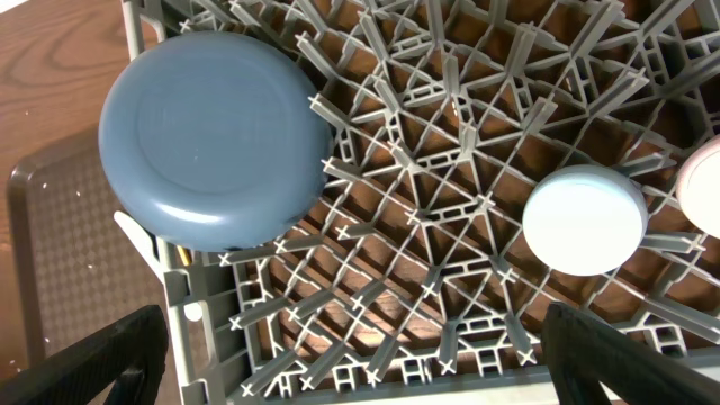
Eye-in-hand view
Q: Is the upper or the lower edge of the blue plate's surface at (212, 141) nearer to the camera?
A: The lower edge
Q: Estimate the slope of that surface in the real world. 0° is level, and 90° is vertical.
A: 25 deg
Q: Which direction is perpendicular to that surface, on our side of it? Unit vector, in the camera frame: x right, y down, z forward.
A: x=0.15, y=-0.13, z=-0.98
